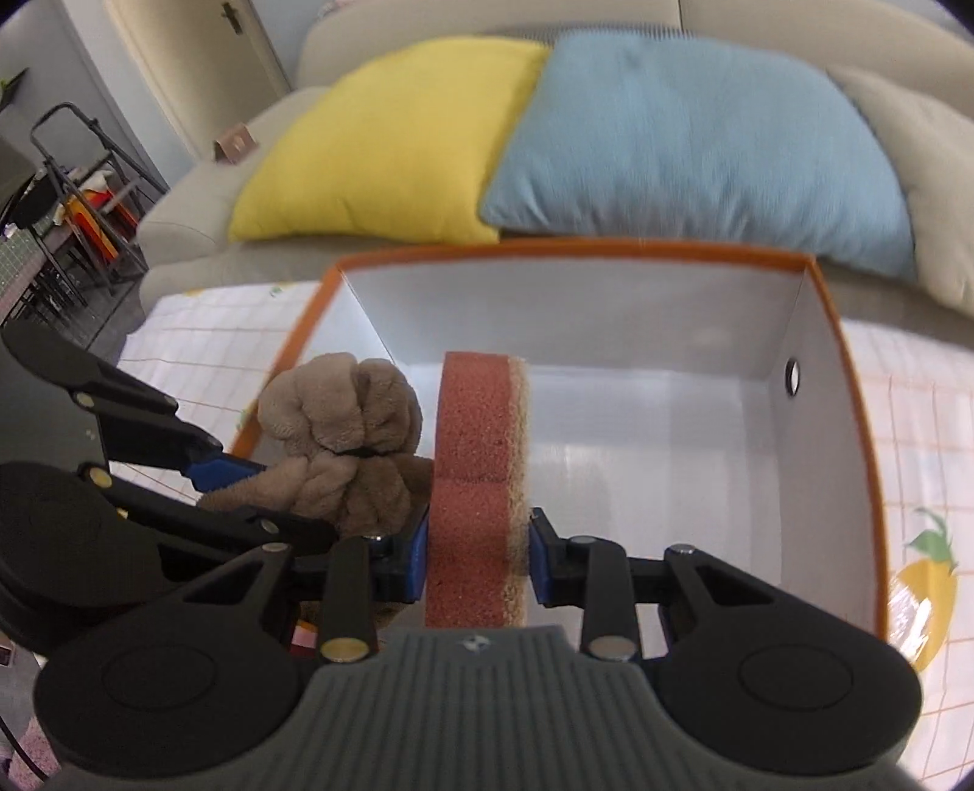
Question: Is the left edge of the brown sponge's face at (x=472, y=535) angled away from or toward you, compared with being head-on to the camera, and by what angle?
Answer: 3° away

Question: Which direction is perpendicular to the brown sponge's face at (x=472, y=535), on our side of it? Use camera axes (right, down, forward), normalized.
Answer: [-0.02, -0.37, -0.93]

